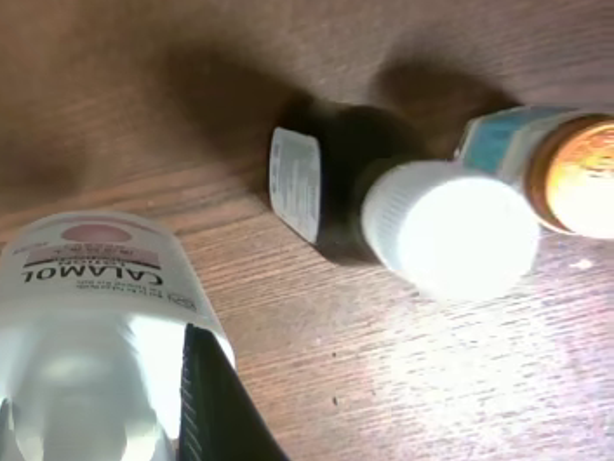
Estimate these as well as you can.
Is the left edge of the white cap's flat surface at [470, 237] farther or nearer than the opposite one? Nearer.
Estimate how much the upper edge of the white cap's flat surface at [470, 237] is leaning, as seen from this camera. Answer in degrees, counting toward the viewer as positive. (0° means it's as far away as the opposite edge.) 18
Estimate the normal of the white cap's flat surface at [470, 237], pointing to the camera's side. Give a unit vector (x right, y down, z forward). x=0.30, y=0.27, z=-0.91
